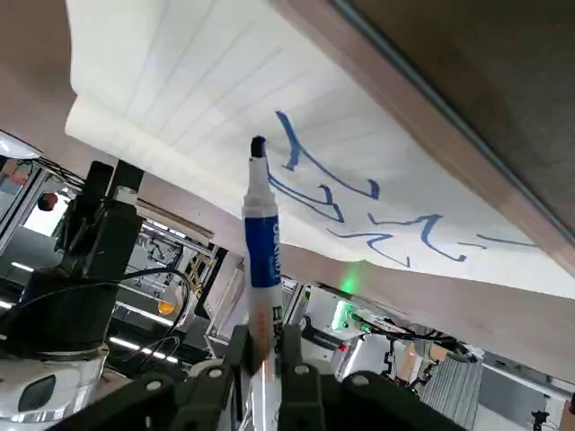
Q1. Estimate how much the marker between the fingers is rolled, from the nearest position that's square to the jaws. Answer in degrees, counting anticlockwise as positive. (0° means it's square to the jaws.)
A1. 2

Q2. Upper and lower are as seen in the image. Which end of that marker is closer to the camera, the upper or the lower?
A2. The upper end

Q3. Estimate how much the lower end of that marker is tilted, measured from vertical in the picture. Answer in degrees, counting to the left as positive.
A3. -3

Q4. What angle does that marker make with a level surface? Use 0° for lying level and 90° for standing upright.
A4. 58°

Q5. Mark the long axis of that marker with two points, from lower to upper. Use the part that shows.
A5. (271, 430) and (256, 136)

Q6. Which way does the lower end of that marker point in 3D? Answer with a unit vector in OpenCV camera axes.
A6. (0.04, 0.99, 0.15)

